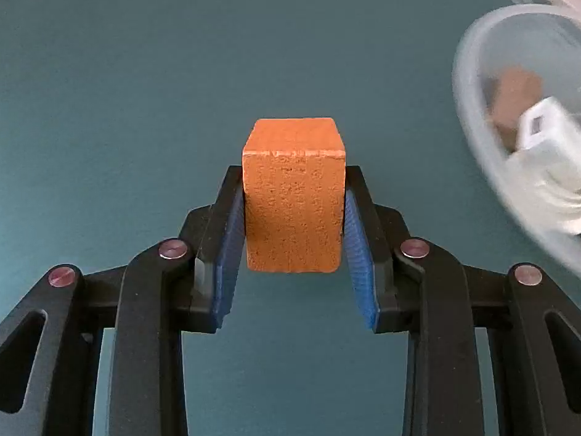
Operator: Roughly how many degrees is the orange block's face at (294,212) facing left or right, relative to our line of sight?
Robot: left by 4°
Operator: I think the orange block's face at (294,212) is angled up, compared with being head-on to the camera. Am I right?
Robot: no
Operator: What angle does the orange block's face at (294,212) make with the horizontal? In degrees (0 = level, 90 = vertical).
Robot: 53°
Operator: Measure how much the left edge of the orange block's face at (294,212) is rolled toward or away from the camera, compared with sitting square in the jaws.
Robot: away by 4°
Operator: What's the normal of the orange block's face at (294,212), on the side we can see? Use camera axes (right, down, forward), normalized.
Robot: [-0.07, 0.48, -0.87]
